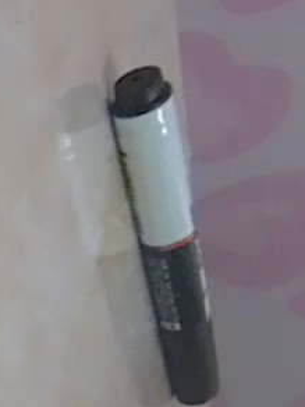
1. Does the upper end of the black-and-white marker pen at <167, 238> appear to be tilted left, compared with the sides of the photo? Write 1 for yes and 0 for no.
1
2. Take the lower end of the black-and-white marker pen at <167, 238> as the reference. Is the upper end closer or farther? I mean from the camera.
Closer.
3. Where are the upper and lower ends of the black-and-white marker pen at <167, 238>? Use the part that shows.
<137, 67> and <196, 405>
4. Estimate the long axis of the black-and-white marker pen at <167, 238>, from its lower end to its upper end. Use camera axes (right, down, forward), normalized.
(-0.19, -0.78, -0.59)
